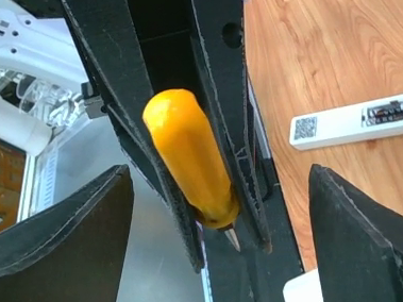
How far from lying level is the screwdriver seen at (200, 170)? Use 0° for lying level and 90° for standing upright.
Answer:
60 degrees.
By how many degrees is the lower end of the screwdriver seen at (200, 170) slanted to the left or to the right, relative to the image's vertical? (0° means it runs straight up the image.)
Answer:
25 degrees right.
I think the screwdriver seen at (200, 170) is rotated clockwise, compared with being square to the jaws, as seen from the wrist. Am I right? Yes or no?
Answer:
No.
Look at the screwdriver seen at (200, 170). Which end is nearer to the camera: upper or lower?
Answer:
Upper.
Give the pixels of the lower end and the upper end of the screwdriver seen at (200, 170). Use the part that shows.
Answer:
(237, 251) and (164, 91)
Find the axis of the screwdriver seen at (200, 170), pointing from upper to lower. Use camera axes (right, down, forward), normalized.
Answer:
[0.21, 0.51, 0.83]
